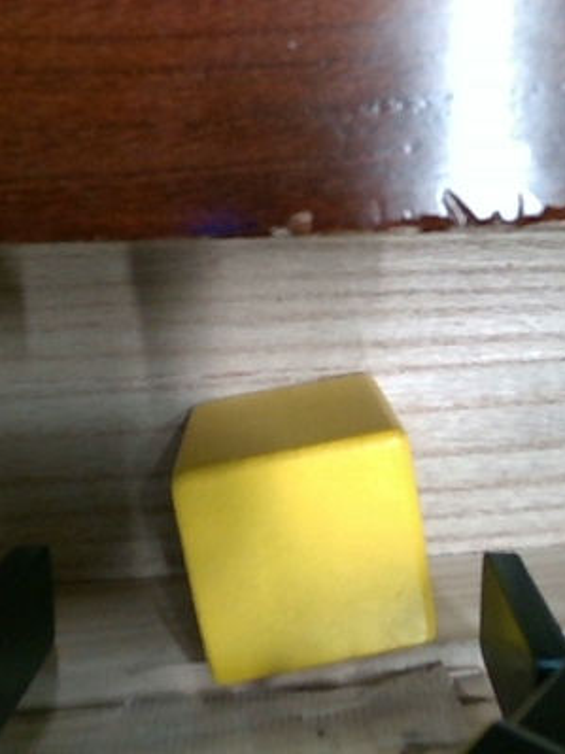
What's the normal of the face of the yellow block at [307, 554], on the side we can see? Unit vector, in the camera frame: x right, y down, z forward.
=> x=0.06, y=0.22, z=-0.97
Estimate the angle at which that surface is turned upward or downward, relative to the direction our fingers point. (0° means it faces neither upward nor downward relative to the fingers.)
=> 0°
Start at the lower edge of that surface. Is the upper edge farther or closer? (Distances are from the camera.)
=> closer
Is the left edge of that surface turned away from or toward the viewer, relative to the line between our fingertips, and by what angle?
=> toward by 6°
